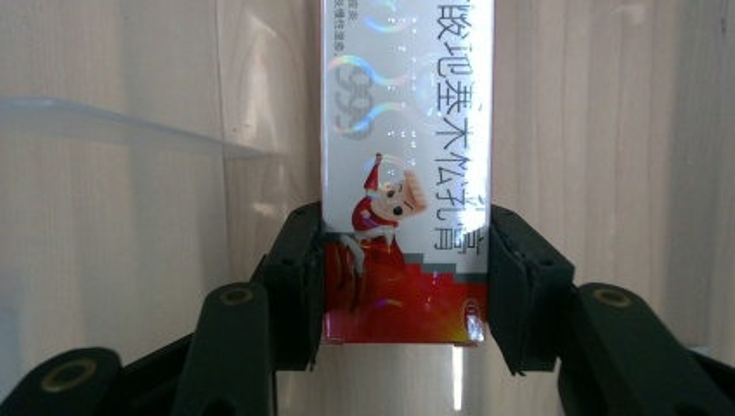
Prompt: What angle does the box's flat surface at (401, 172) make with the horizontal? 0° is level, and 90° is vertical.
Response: 4°

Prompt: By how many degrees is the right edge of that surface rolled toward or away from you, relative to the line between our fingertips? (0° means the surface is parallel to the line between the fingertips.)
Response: toward by 4°

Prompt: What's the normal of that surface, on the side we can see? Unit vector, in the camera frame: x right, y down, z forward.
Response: [-0.07, 0.06, -1.00]

